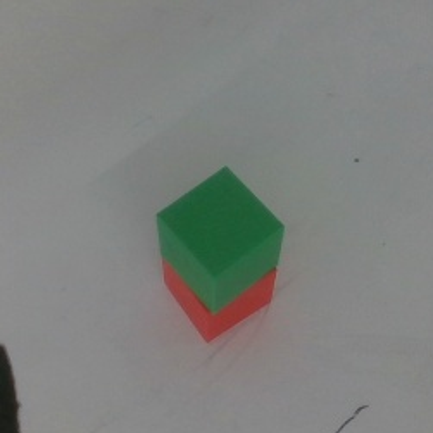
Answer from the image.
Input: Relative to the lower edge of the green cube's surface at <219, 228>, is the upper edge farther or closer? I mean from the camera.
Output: farther
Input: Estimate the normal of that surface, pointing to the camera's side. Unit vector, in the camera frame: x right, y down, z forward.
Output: x=-0.02, y=-0.46, z=-0.89
